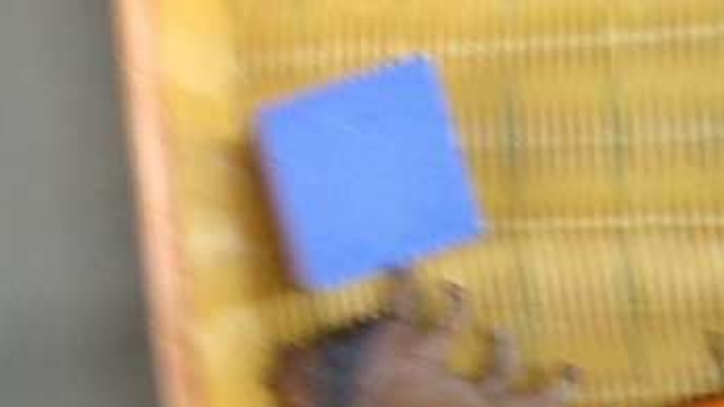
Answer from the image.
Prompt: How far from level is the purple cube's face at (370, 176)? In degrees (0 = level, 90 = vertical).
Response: 5°

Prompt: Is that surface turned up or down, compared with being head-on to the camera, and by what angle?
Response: 5° up

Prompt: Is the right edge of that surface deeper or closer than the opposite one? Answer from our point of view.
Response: Deeper

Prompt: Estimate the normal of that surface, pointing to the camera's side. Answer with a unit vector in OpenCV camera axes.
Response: x=0.19, y=-0.06, z=-0.98

